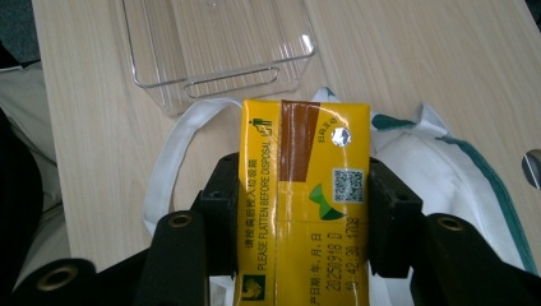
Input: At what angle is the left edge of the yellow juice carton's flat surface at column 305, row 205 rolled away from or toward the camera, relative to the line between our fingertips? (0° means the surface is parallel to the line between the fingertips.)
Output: 3 degrees toward the camera
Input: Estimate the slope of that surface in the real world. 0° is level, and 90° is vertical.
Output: 5 degrees
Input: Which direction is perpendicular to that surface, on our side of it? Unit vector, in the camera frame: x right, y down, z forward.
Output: (0.07, -0.11, -0.99)
